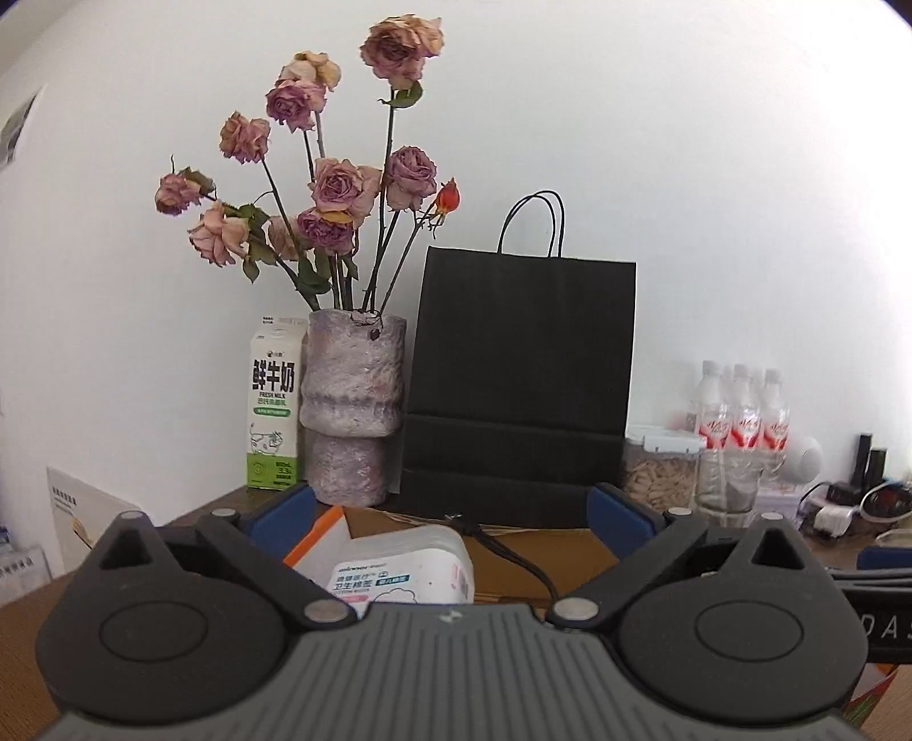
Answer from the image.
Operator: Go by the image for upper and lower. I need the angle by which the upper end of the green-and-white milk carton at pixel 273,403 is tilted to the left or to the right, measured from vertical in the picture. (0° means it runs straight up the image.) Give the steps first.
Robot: Ends: upper 277,315; lower 274,491
Result: 1° right.
